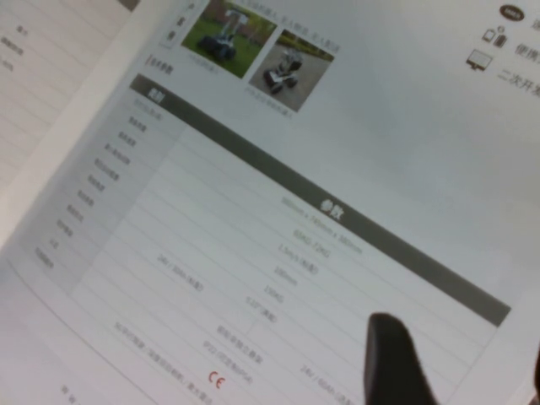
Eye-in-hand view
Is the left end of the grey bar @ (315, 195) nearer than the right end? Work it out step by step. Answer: Ends: left (135, 77); right (504, 318)
Axis, right to left (right, down, forward): [-0.78, -0.53, 0.34]
Result: no
